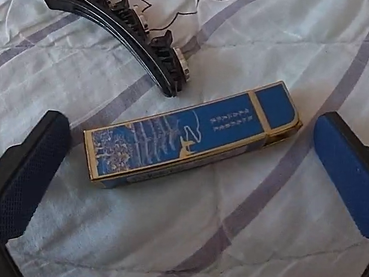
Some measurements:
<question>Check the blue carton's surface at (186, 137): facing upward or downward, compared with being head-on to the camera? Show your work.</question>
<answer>Normal (right, down, forward): [-0.01, -0.27, -0.96]
Result: upward</answer>
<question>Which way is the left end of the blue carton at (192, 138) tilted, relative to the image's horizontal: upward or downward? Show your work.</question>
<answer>Ends: left (86, 163); right (295, 105)
Result: downward</answer>
